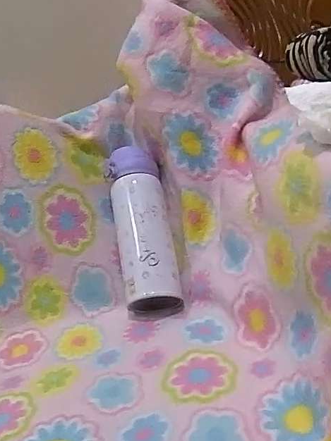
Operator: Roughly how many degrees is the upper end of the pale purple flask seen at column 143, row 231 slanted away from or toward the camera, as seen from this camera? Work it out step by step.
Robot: Ends: upper column 124, row 146; lower column 157, row 317
Axis, lower to upper (right, down, forward): [-0.17, -0.88, 0.44]
Result: 26 degrees away from the camera
